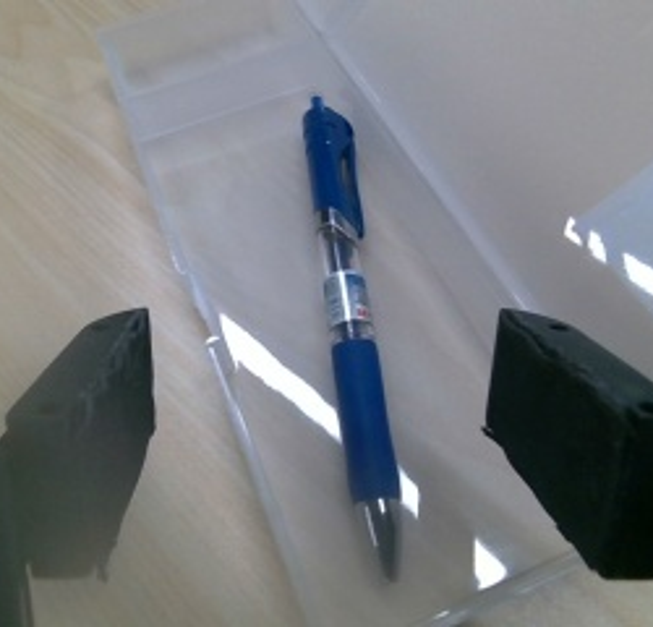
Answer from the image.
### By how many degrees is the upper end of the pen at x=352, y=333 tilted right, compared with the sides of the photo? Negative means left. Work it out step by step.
Ends: upper x=321, y=96; lower x=384, y=579
Result: -7

